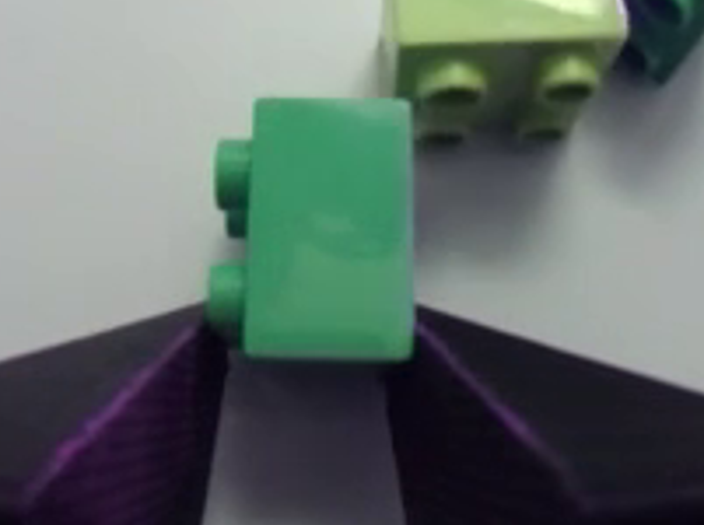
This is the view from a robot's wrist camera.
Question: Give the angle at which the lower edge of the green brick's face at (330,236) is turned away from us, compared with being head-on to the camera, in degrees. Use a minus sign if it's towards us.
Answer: -11

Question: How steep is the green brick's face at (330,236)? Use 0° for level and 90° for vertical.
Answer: 3°

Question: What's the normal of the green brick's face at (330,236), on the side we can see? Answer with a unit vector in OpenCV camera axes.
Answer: [0.03, -0.16, -0.99]

